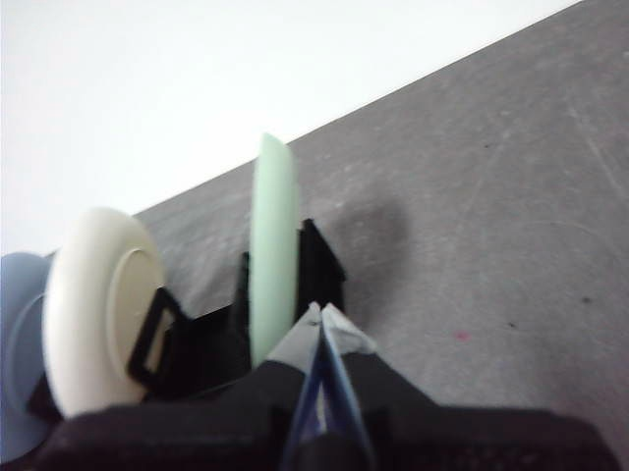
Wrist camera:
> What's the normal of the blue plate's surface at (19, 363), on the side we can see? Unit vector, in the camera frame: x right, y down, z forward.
[1.00, 0.00, -0.08]
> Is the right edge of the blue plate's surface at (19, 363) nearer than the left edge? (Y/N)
N
